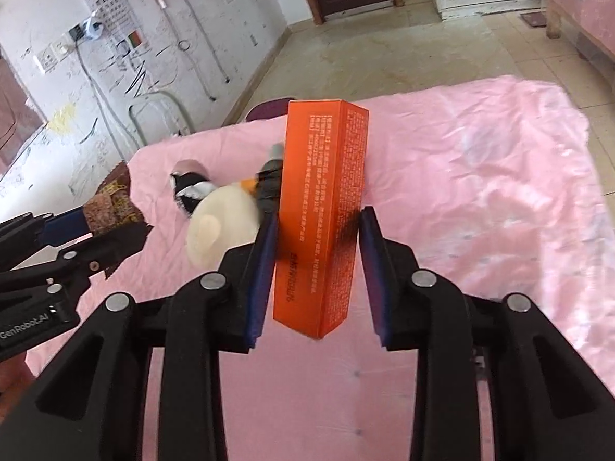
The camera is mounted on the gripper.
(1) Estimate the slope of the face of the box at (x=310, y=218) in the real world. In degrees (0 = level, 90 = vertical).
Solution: 43 degrees
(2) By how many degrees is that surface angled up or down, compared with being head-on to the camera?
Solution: down by 8 degrees
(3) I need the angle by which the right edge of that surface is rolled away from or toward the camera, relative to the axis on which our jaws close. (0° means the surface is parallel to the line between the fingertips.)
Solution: toward by 29 degrees
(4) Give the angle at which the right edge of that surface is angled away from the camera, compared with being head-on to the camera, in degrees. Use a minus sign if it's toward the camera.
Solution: -30
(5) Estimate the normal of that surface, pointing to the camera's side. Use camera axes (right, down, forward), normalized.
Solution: [-0.50, 0.15, -0.85]
